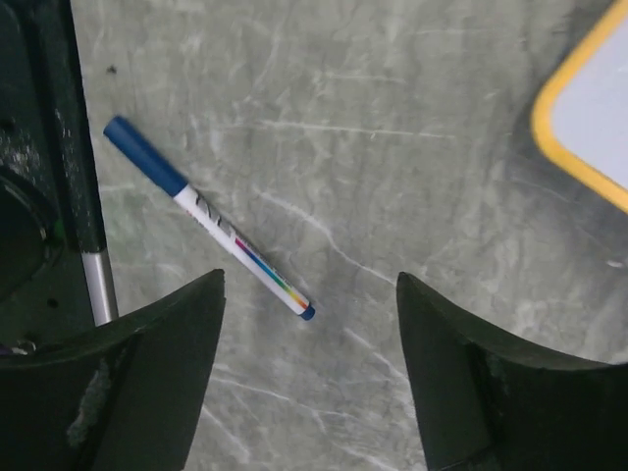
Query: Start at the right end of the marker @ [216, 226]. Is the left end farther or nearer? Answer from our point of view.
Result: Nearer
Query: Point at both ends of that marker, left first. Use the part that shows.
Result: [109, 121] and [311, 317]
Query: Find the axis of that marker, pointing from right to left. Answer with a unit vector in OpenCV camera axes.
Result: [-0.62, -0.68, -0.39]
